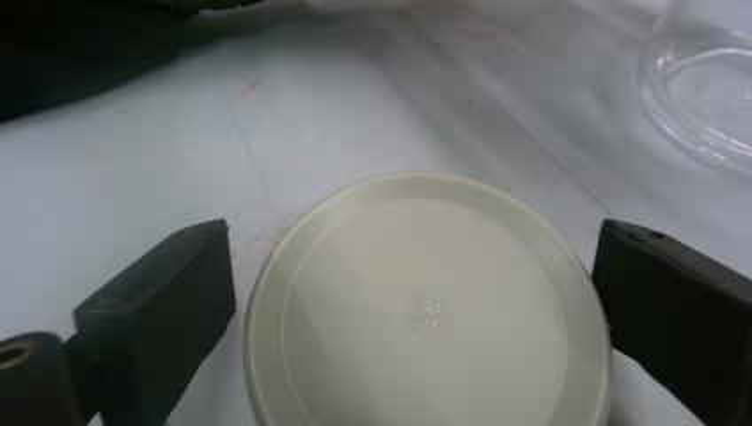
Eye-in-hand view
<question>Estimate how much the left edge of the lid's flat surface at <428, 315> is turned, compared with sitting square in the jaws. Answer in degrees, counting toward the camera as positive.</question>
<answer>-3</answer>
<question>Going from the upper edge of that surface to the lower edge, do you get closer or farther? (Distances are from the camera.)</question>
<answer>closer</answer>
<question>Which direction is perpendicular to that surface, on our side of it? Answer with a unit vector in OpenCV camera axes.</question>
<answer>x=-0.04, y=-0.50, z=-0.86</answer>
